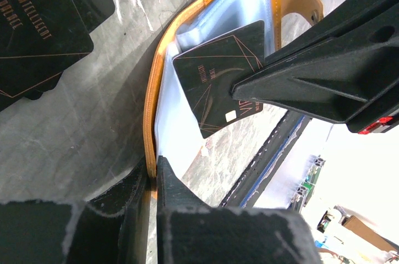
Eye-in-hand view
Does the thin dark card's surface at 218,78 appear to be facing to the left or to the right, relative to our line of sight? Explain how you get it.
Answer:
Normal (right, down, forward): x=0.36, y=0.69, z=-0.63
Result: to the right
